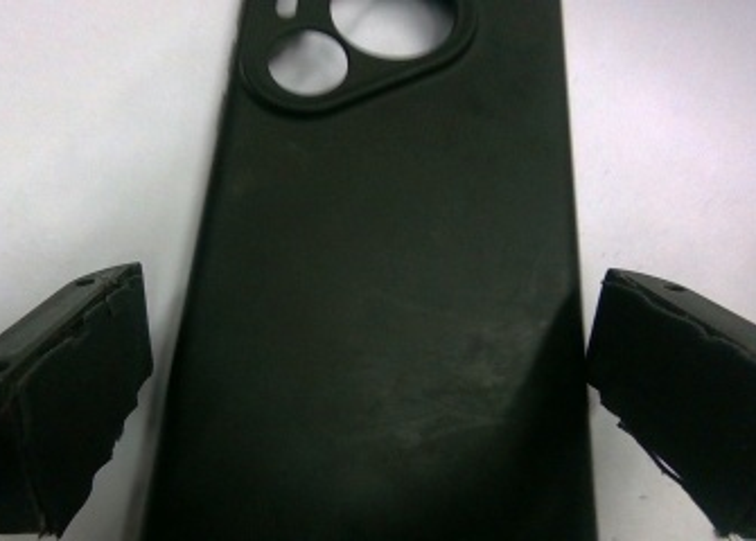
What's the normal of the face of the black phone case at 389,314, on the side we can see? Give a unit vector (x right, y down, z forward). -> (0.12, -0.25, -0.96)
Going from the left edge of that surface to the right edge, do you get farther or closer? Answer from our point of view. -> Farther.
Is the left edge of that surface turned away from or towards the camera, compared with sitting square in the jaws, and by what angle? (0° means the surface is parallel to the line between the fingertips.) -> 1° towards.
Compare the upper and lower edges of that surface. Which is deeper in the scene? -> Upper.
